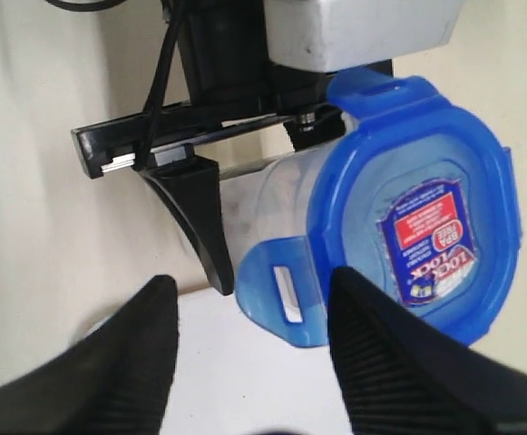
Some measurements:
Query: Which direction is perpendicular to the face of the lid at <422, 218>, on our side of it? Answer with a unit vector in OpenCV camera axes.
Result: (0.51, 0.00, -0.86)
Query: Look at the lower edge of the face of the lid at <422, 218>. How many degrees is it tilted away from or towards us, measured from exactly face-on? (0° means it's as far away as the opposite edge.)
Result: 0°
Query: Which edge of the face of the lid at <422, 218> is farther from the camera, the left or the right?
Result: right
